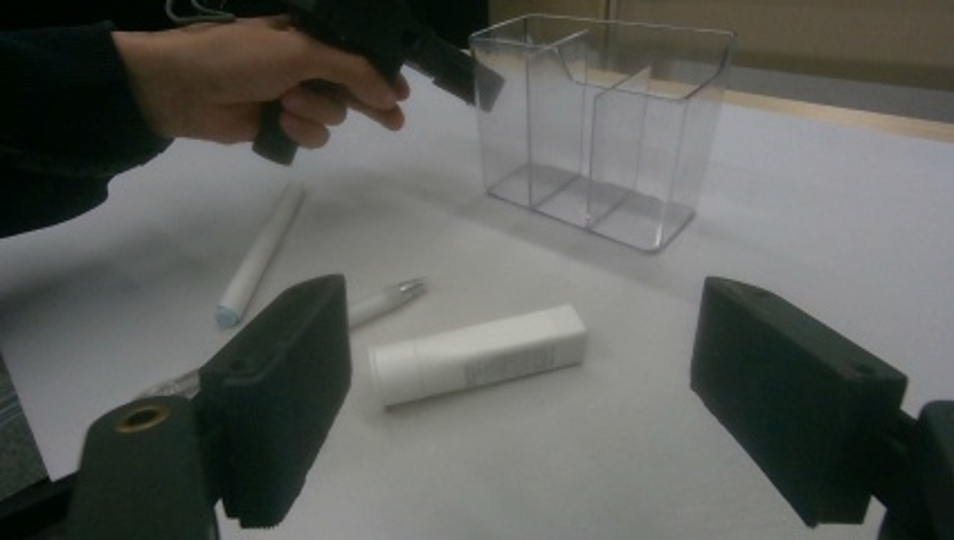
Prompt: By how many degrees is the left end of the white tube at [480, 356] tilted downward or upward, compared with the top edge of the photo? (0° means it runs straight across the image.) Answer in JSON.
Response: {"direction": "down", "degrees": 12}

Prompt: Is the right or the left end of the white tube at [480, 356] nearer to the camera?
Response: Left.

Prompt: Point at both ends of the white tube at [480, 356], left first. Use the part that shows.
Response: [372, 378] and [587, 333]

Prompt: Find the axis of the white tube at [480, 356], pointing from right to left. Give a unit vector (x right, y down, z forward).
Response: x=-0.97, y=0.17, z=-0.20

